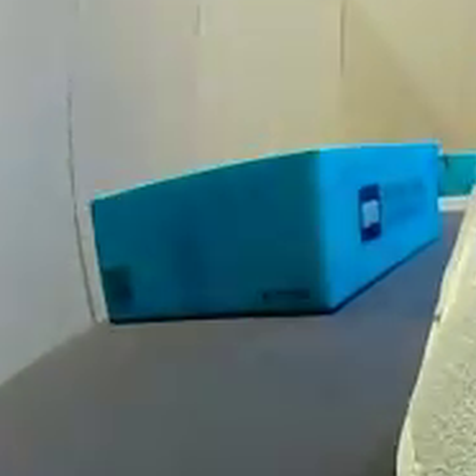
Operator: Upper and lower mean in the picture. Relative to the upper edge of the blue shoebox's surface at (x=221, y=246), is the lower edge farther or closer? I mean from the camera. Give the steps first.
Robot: Normal (right, down, forward): (-0.56, 0.22, -0.80)
Result: farther
